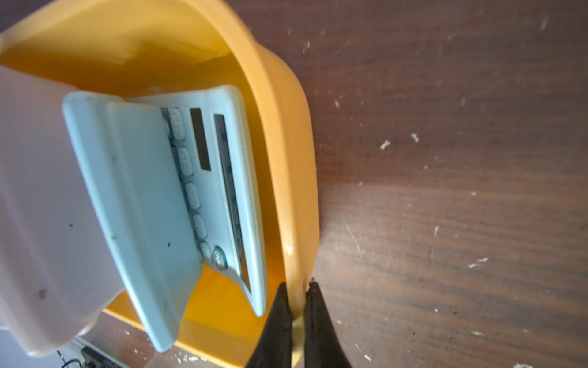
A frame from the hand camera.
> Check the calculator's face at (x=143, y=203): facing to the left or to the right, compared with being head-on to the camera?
To the right.
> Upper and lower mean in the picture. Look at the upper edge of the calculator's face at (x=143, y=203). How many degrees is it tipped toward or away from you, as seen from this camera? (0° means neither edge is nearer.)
3° away from me.
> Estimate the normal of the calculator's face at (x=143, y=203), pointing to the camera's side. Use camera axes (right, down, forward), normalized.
x=0.99, y=-0.06, z=-0.09
